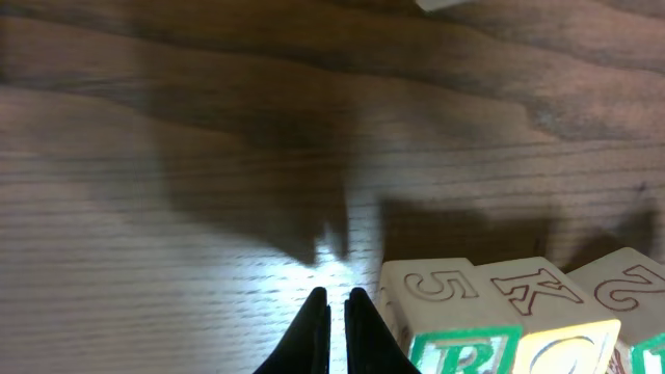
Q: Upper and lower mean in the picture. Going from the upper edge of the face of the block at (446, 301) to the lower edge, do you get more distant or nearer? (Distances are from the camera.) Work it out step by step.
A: Normal (right, down, forward): [0.03, -0.91, -0.41]
Result: nearer
